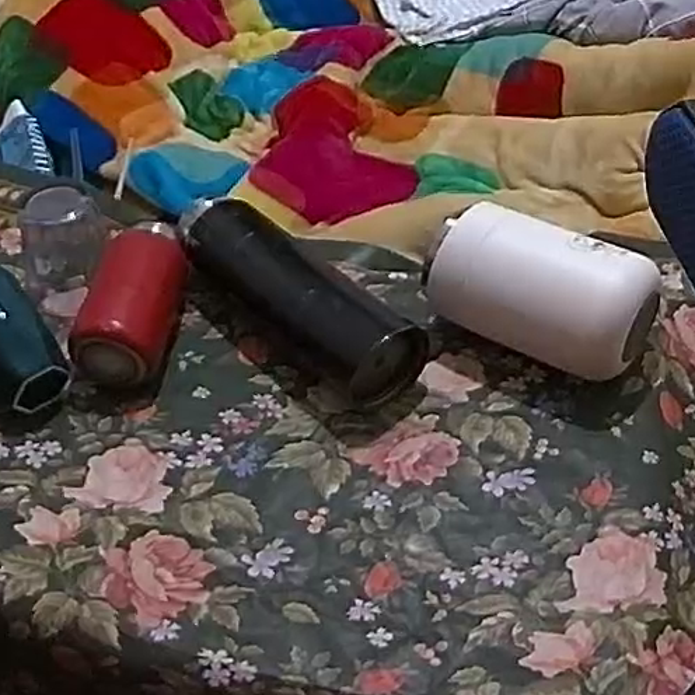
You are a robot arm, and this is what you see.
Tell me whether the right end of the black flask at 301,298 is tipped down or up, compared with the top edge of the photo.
down
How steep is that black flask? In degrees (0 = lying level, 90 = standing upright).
2°
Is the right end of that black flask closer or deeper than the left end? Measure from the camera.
closer
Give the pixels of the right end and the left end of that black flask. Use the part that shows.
413,385 and 193,206
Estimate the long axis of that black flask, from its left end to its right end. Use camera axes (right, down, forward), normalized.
x=0.64, y=0.55, z=-0.54
